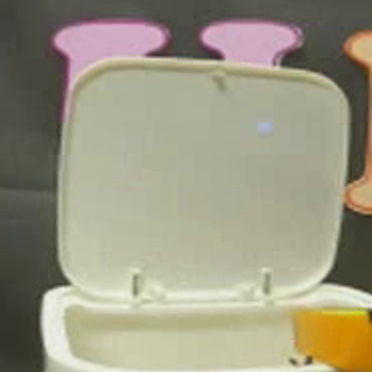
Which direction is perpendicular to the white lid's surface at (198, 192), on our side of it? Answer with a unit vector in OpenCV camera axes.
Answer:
(0.21, 0.19, -0.96)
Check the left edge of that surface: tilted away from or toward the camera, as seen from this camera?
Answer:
Toward the camera
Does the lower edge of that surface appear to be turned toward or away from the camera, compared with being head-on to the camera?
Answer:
Away from the camera
